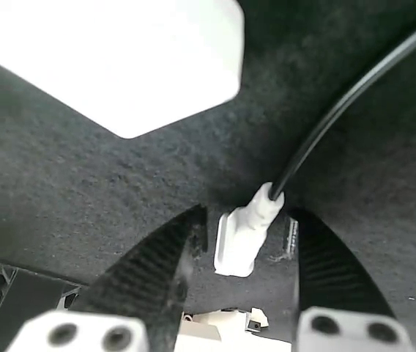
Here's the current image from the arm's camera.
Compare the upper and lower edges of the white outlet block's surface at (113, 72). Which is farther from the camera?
Lower.
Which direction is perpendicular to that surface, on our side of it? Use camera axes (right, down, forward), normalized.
[-0.06, 0.86, -0.51]
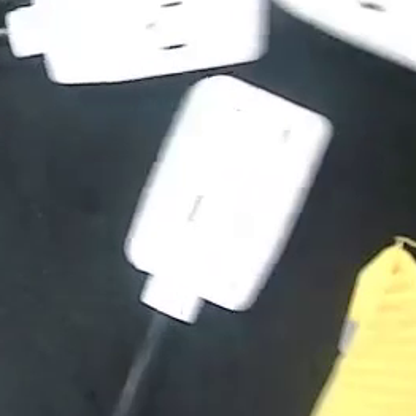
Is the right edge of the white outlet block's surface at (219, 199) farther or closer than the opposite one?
Farther.
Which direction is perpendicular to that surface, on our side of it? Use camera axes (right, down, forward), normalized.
[0.22, 0.08, -0.97]
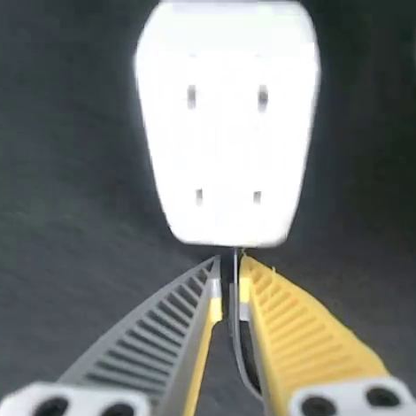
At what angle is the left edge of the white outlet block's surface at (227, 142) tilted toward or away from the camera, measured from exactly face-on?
Away by 5°.
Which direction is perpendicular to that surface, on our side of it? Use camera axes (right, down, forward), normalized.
[-0.10, 0.69, -0.72]
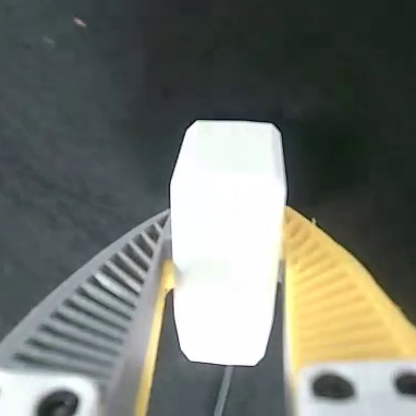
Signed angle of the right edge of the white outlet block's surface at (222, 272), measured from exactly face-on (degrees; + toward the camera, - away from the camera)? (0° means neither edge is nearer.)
5
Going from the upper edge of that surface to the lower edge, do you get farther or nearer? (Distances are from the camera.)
Farther.
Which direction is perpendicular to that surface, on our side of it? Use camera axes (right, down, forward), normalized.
[-0.08, 0.62, -0.78]
